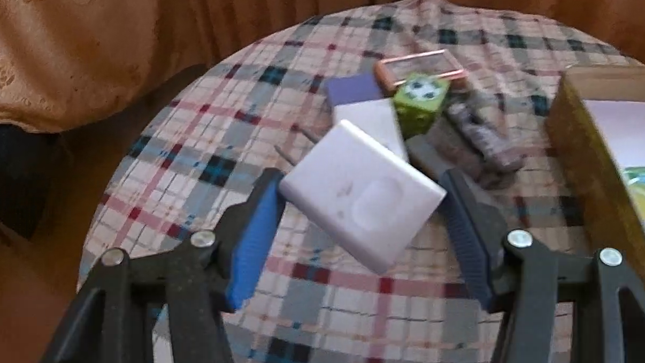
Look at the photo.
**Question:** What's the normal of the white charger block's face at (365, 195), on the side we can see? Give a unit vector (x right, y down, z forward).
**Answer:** [-0.07, -0.27, -0.96]

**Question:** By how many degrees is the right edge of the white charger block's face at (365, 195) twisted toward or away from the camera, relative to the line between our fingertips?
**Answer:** 1 deg away.

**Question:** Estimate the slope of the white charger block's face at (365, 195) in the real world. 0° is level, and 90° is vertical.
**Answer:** 18 deg.

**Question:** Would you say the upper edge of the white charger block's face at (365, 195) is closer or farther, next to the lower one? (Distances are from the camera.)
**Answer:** Farther.

